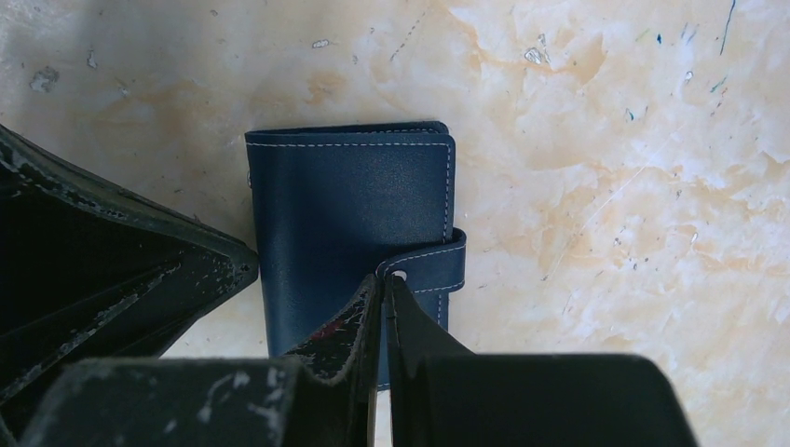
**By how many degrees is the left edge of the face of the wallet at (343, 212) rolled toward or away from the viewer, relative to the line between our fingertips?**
14° toward the viewer

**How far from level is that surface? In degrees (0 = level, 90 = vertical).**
2°

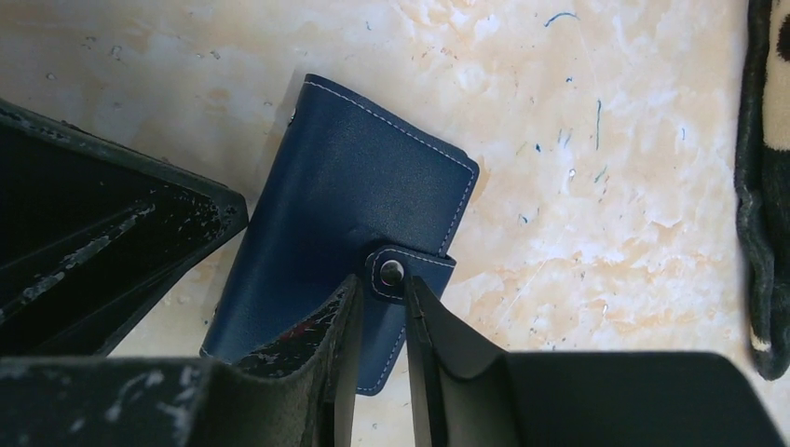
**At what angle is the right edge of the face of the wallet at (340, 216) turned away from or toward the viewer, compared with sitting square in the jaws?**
19° away from the viewer

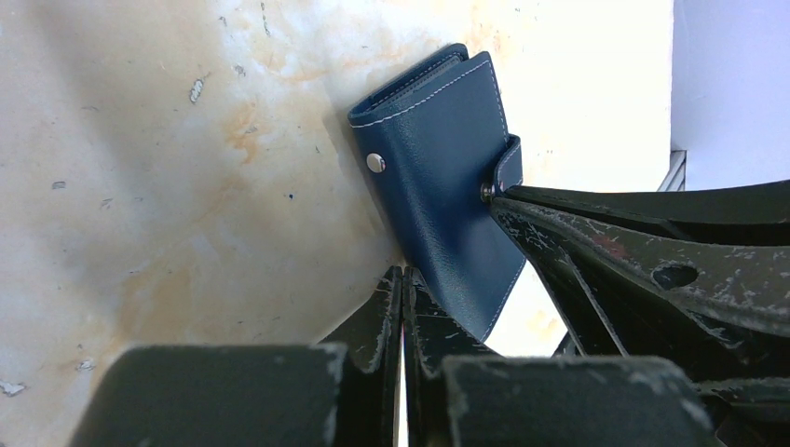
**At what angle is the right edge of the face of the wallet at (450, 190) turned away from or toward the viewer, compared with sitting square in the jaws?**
47° away from the viewer

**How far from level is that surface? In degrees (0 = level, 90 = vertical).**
1°

